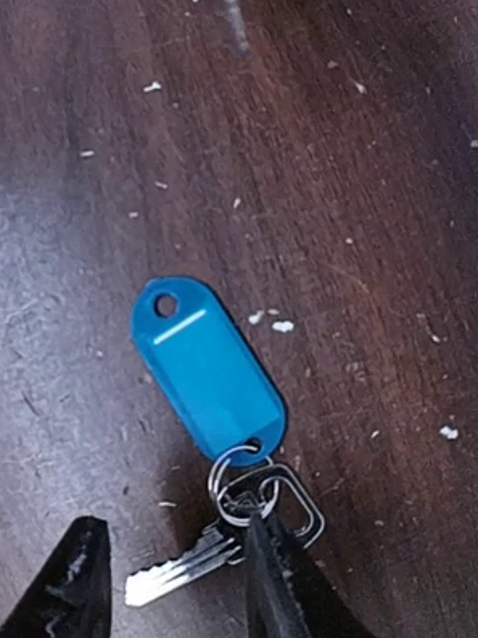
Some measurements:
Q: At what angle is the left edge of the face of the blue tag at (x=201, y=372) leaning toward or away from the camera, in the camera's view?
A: 5 deg away from the camera.
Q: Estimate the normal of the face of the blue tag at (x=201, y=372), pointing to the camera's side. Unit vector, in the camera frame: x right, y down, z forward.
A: (-0.01, -0.07, -1.00)
